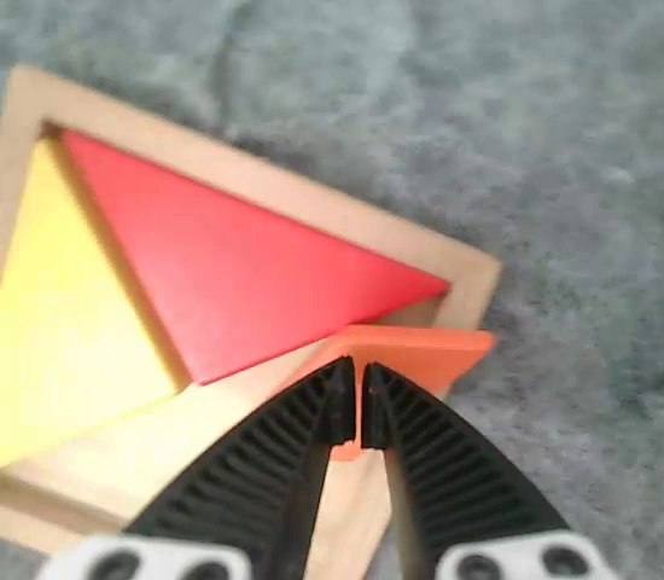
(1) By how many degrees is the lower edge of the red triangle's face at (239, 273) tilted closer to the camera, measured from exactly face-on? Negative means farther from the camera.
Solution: -10
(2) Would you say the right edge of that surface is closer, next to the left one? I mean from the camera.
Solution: yes
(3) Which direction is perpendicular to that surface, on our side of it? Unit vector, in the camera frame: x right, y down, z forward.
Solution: x=-0.10, y=0.20, z=-0.97
